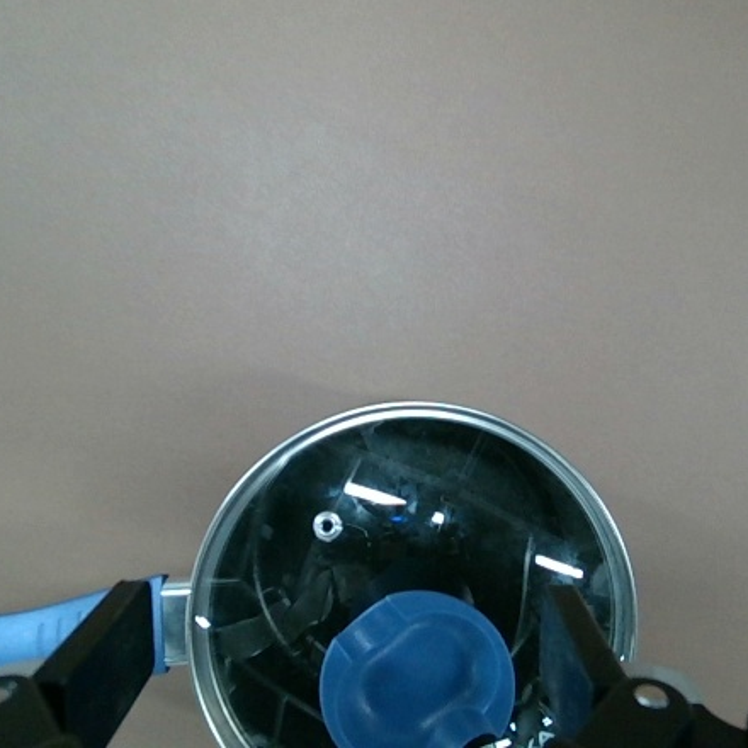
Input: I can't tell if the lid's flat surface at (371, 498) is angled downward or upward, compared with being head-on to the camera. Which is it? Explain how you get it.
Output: Normal (right, down, forward): x=0.11, y=0.09, z=-0.99
Result: down
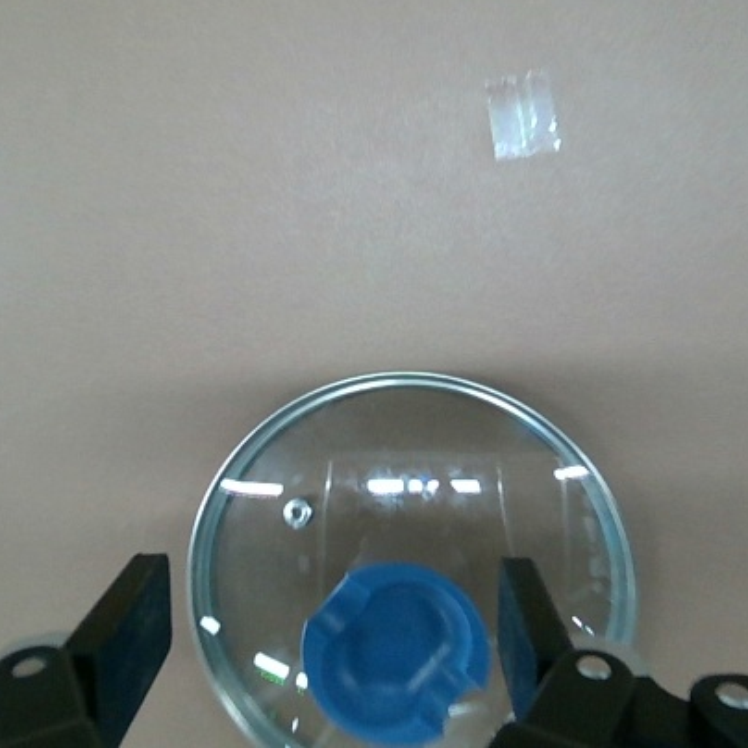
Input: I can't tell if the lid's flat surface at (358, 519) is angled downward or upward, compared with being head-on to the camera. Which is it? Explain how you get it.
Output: Normal (right, down, forward): x=-0.10, y=0.13, z=-0.99
Result: down
